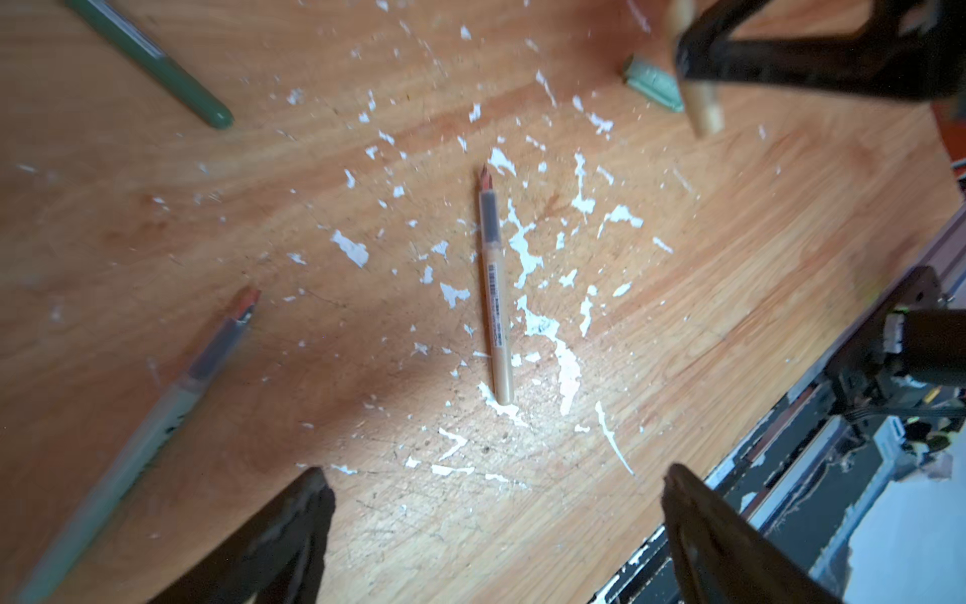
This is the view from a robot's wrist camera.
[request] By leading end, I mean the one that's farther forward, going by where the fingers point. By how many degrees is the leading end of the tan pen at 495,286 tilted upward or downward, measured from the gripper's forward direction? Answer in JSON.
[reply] {"direction": "up", "degrees": 60}
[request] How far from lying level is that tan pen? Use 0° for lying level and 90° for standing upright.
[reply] 1 degree
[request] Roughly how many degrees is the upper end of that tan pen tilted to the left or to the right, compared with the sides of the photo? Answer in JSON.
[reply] {"direction": "left", "degrees": 5}
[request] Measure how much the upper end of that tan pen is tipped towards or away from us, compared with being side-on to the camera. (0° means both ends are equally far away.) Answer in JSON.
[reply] {"direction": "away", "degrees": 4}
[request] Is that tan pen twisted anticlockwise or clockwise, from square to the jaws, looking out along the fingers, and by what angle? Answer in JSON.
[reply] {"direction": "anticlockwise", "degrees": 6}
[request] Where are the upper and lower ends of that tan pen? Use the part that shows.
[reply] 485,166 and 505,405
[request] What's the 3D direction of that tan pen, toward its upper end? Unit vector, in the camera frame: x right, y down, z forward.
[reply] [-0.09, -1.00, 0.03]
